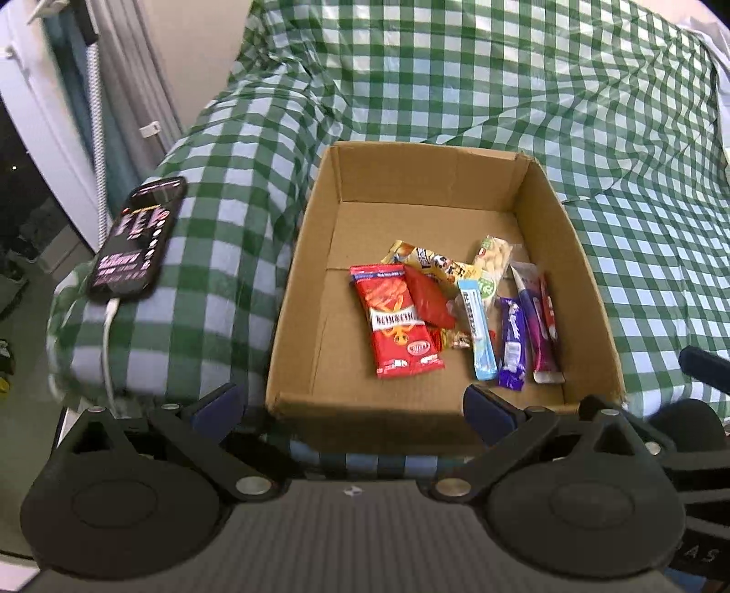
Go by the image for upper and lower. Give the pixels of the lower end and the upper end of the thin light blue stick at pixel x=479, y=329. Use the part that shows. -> x=488, y=380 and x=467, y=278
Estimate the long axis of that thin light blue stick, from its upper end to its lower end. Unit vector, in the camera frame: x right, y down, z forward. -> x=0.10, y=0.92, z=-0.39
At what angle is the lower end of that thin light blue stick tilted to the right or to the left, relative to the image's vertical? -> 12 degrees right
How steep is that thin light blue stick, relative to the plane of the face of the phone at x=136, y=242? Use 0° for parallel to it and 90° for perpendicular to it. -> 13 degrees
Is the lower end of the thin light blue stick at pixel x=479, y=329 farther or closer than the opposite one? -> Closer
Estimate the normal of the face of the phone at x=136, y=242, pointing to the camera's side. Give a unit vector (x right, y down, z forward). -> x=0.03, y=-0.58, z=-0.81
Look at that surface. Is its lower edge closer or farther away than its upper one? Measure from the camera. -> Closer
